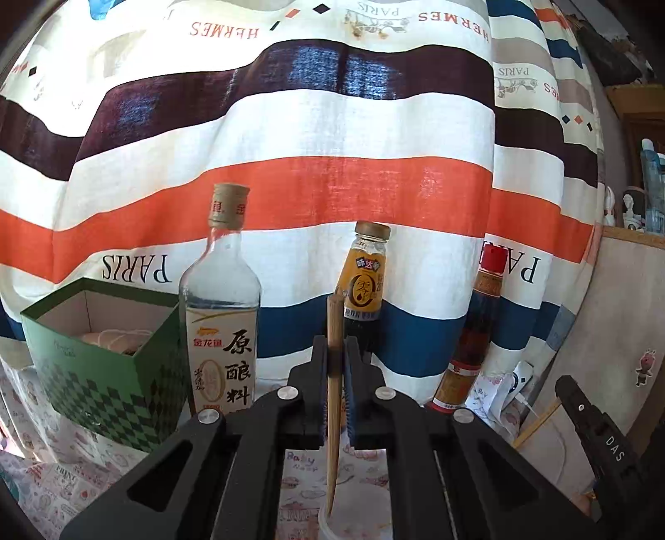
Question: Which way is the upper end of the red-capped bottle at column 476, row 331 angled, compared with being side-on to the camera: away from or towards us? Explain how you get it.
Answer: Ends: upper column 495, row 244; lower column 445, row 415
Axis, lower to upper (right, down, forward): [0.19, -0.98, -0.07]
Result: towards

